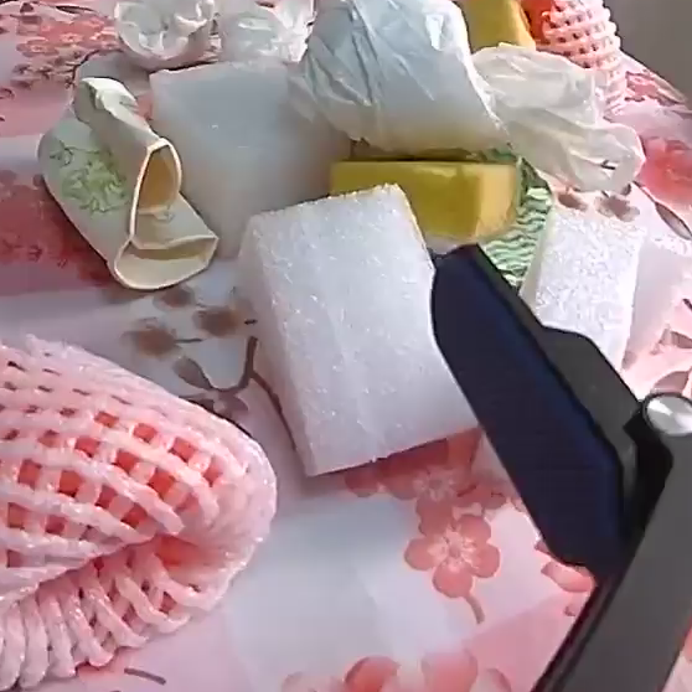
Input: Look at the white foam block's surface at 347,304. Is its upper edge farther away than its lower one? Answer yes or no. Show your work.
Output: Normal (right, down, forward): [0.16, -0.19, -0.97]
Result: yes
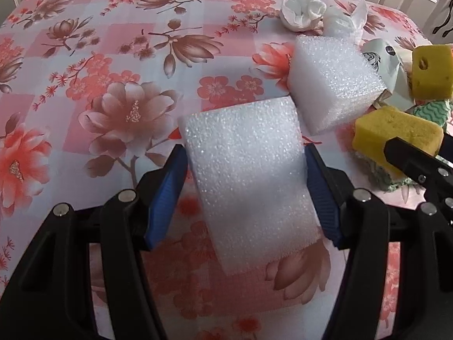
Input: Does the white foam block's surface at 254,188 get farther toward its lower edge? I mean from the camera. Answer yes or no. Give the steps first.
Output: Normal (right, down, forward): [0.20, 0.19, -0.96]
Result: yes
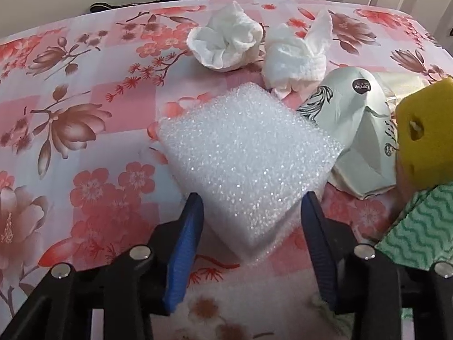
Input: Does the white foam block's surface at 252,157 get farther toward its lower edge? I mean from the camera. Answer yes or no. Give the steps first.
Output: Normal (right, down, forward): [0.02, -0.46, -0.89]
Result: no
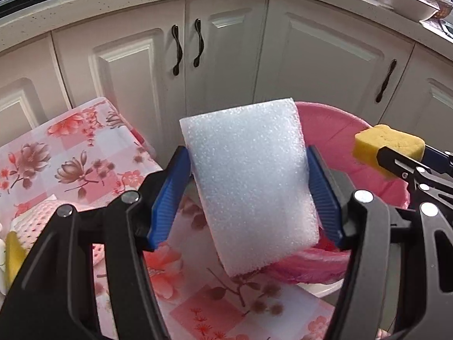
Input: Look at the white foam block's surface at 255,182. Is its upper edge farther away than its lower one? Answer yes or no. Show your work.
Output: Normal (right, down, forward): [-0.01, 0.13, -0.99]
Result: no
